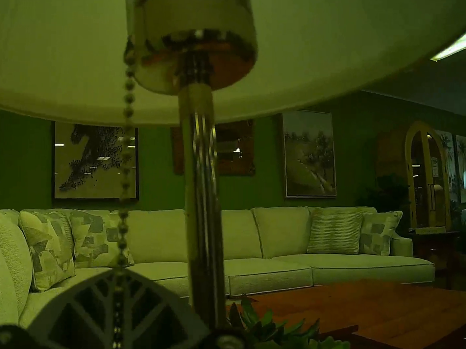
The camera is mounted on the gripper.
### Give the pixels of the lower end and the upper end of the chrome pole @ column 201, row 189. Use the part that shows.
column 208, row 328 and column 191, row 51

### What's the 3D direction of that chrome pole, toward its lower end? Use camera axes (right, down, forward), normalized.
x=0.08, y=0.99, z=-0.11

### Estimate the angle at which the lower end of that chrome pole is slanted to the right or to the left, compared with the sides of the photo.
4° right.

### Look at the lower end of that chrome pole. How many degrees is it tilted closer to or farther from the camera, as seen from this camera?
5° closer.

